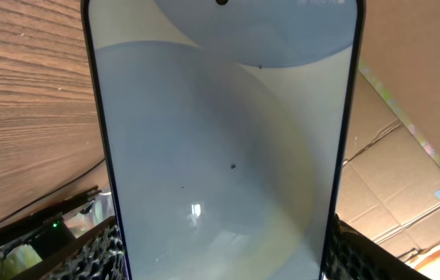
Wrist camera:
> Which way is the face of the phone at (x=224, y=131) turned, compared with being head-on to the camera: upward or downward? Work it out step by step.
Normal (right, down, forward): [-0.03, 0.30, -0.95]
Result: down
